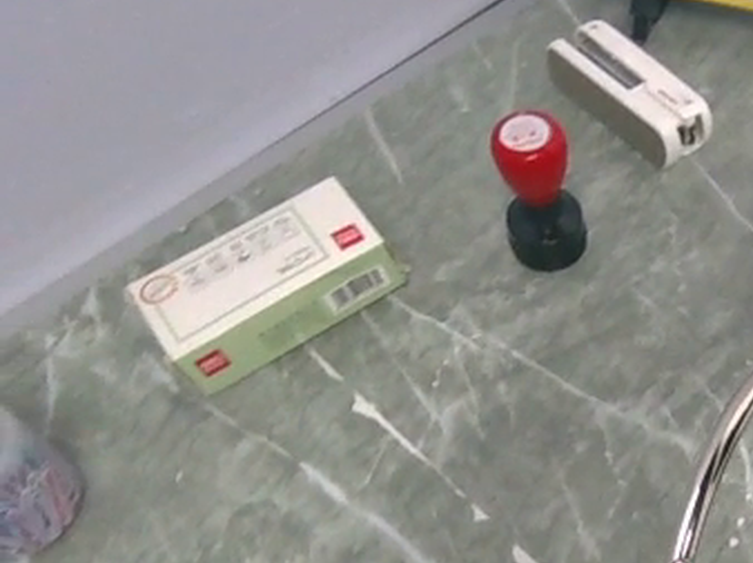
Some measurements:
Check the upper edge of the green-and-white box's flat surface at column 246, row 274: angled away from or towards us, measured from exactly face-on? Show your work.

Normal (right, down, forward): [-0.31, -0.60, -0.74]
Result: away

